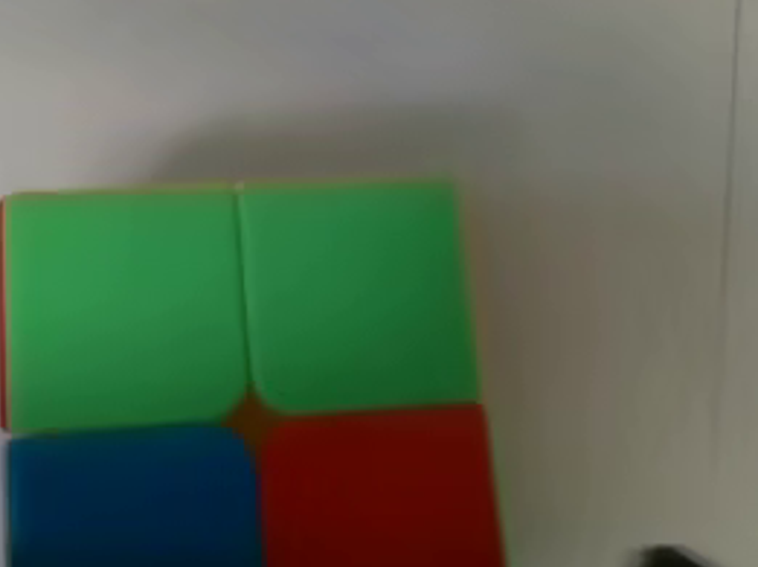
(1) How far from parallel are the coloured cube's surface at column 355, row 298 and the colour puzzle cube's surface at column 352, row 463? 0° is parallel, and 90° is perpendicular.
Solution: 1°
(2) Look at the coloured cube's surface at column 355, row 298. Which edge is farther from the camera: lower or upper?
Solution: upper
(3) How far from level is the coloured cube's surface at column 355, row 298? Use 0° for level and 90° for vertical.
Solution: 5°
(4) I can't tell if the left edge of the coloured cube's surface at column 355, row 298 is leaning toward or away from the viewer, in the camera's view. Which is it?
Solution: toward
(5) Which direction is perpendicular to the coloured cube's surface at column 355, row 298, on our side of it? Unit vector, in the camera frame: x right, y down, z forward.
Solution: x=0.29, y=-0.22, z=-0.93
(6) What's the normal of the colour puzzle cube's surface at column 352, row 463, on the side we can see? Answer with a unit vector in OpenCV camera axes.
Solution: x=0.27, y=-0.24, z=-0.93
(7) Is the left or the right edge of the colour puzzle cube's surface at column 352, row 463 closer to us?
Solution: left
